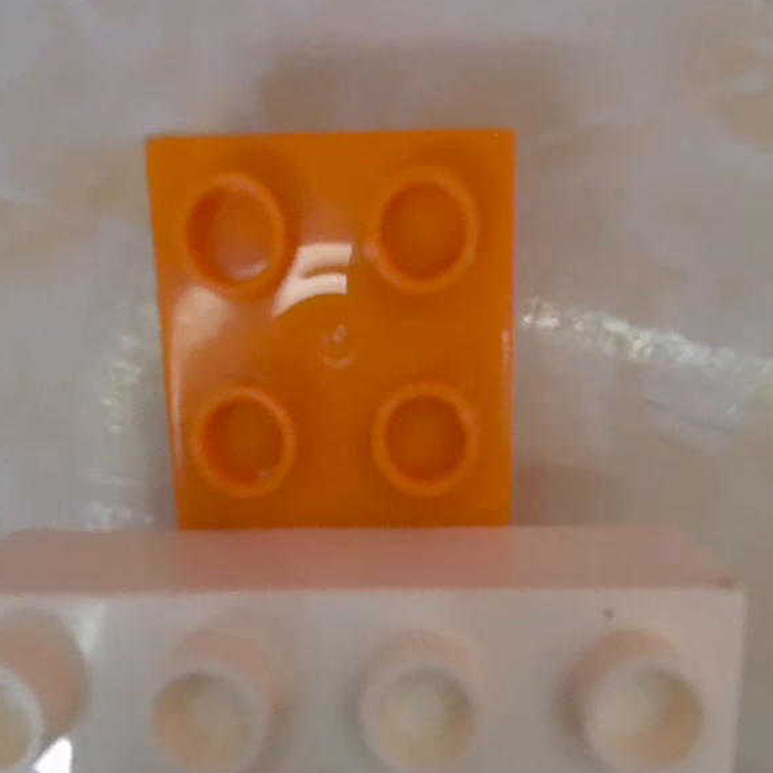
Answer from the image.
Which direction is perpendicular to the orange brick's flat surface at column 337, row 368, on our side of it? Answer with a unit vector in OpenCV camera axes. x=-0.08, y=0.10, z=-0.99
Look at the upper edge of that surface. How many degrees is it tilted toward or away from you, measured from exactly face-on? 5° toward
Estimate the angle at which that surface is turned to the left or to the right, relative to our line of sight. 8° left
